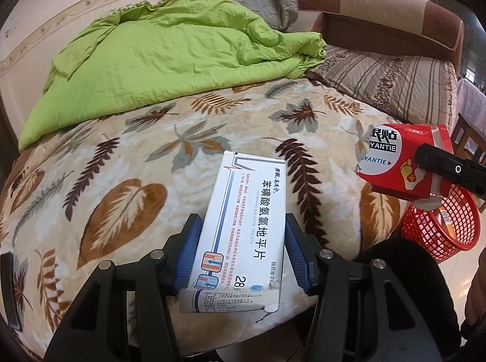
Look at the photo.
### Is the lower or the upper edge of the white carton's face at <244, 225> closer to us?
Lower.

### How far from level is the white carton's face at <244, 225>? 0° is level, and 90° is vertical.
9 degrees.

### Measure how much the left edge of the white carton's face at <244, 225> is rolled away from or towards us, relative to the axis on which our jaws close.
0 degrees.

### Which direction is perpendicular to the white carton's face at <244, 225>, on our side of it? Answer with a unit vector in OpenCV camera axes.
x=0.02, y=-0.57, z=-0.82

